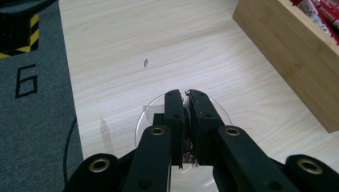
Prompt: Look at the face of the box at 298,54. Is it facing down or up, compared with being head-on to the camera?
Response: down

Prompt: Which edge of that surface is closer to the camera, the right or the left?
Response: right

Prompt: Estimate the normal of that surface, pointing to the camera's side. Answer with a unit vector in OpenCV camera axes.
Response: (-0.93, 0.33, -0.19)

